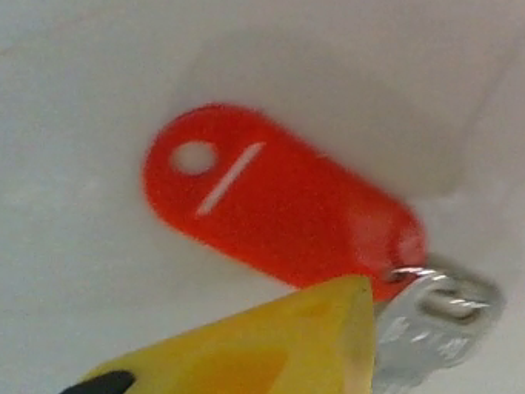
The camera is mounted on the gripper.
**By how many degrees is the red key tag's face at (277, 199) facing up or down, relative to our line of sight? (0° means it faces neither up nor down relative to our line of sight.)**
down by 30°

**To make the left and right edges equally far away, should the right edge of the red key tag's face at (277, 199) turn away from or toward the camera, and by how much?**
turn it toward the camera by 5°

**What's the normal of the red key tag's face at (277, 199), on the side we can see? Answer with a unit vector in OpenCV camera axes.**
(0.05, 0.49, -0.87)

